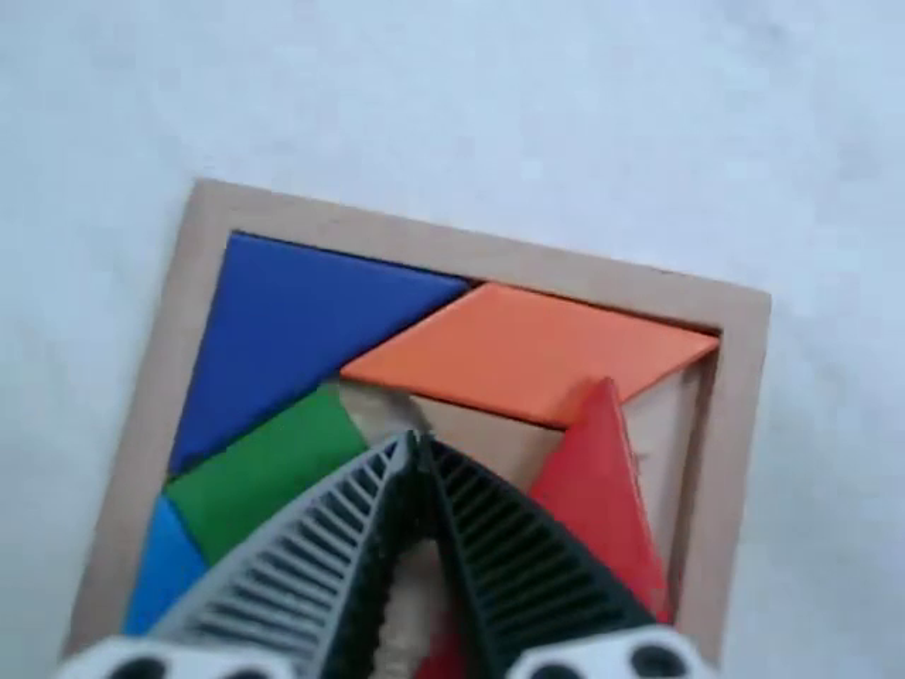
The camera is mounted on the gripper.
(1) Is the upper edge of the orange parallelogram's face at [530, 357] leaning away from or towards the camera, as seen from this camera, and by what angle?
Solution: 8° away
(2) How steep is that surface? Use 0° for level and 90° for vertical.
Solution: 1°
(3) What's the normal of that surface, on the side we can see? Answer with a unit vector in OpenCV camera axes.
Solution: (0.04, -0.16, -0.99)
